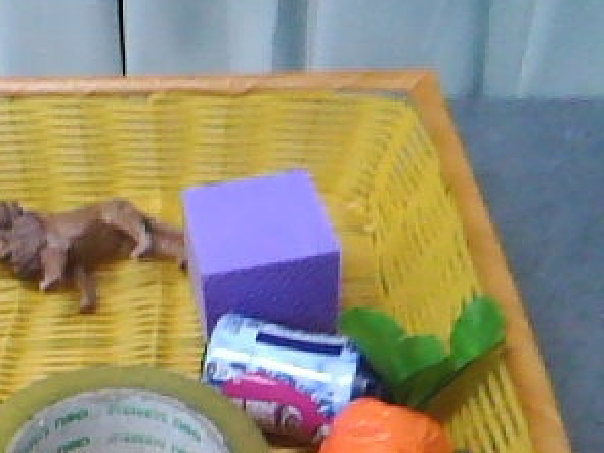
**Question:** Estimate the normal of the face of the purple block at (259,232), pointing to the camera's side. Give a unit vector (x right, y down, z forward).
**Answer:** [-0.01, -0.76, -0.65]

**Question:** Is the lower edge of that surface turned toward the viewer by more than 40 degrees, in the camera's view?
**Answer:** yes

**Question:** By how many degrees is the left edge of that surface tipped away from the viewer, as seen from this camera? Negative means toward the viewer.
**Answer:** 3

